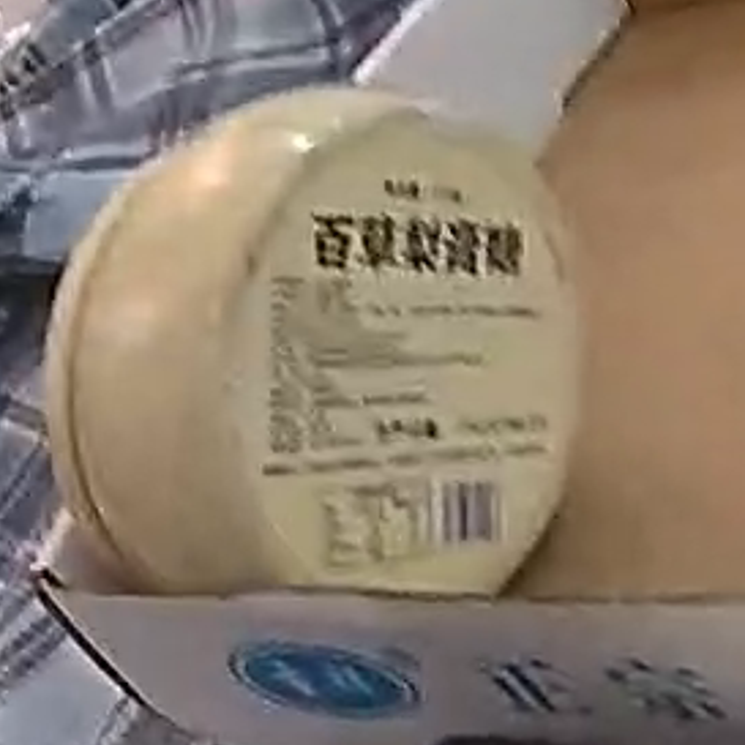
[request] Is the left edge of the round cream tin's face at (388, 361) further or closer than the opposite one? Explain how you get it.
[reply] Normal (right, down, forward): x=0.61, y=-0.06, z=-0.79
Result: closer
